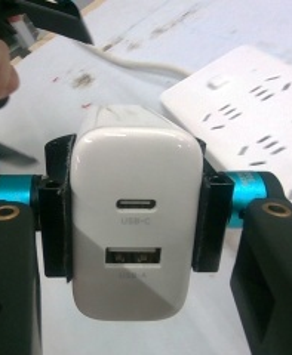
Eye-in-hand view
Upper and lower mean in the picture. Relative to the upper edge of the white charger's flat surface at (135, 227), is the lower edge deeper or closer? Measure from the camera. deeper
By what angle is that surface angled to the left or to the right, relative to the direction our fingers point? left by 3 degrees
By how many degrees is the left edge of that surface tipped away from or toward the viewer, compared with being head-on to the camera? toward by 4 degrees
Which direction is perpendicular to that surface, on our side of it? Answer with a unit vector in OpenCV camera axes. x=0.10, y=0.26, z=-0.96
